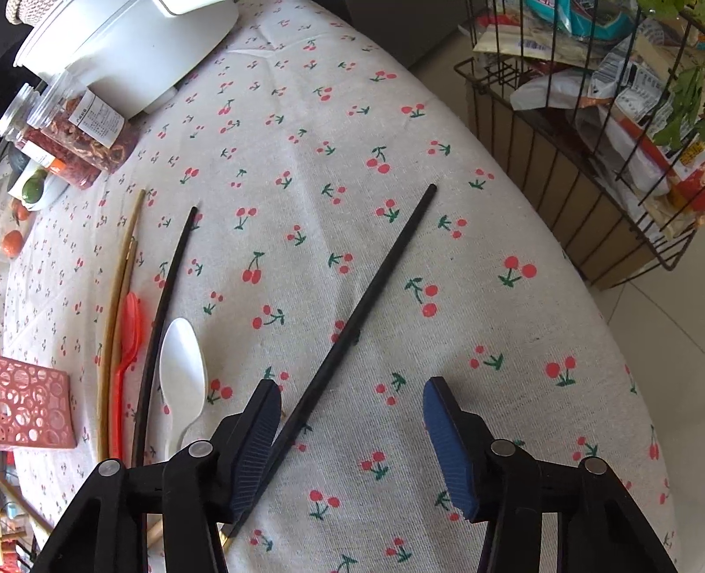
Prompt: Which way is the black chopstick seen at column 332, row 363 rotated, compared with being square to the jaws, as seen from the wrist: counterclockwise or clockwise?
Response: clockwise

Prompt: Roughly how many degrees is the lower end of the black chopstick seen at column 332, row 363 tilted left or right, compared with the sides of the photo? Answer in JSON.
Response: {"direction": "left", "degrees": 30}

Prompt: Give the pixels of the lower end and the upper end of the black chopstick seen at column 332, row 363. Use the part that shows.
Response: column 228, row 537 and column 433, row 184

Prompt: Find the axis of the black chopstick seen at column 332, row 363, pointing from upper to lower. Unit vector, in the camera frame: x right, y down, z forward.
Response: (-0.50, 0.86, -0.12)

